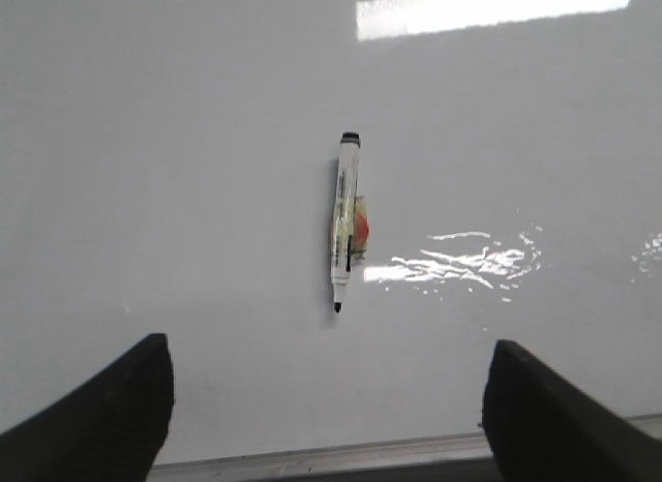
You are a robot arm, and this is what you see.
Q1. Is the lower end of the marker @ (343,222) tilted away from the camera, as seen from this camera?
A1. No

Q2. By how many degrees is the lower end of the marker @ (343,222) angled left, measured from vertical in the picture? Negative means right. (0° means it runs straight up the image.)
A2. 5

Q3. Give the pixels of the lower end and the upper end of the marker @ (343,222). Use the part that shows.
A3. (336,311) and (350,132)

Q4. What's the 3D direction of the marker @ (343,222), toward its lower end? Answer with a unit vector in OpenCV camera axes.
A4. x=-0.08, y=0.99, z=-0.14

